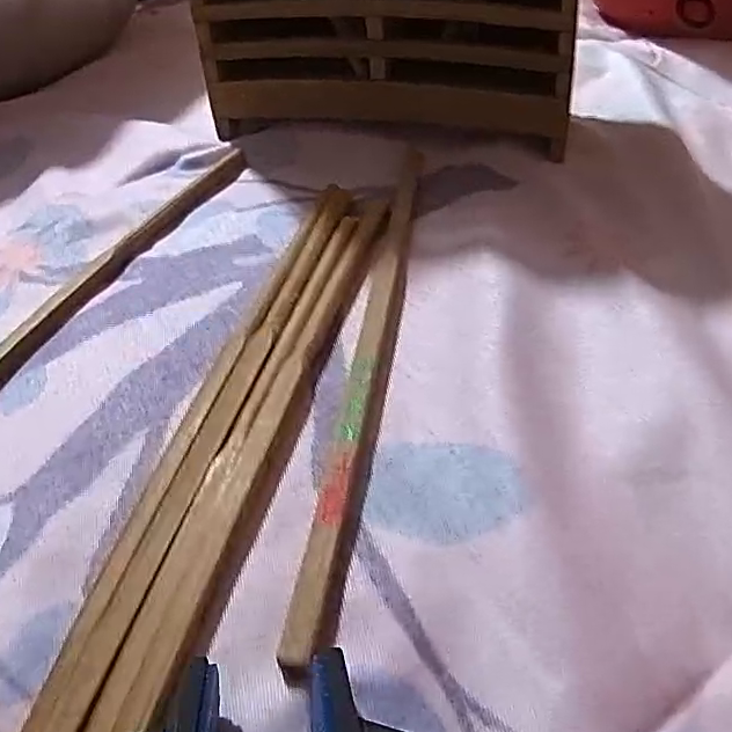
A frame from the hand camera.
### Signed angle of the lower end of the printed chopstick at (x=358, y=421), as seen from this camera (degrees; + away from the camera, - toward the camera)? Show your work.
Ends: lower (x=295, y=685); upper (x=413, y=156)
Axis, upper to lower (right, down, forward): [-0.15, 0.68, -0.72]
Result: -50

